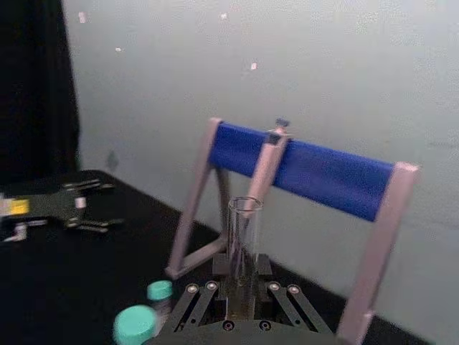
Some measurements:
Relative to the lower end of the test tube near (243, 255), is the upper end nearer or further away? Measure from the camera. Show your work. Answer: Ends: upper (246, 197); lower (241, 320)
Axis, lower to upper (right, down, forward): x=0.03, y=-0.97, z=-0.23
Result: Nearer
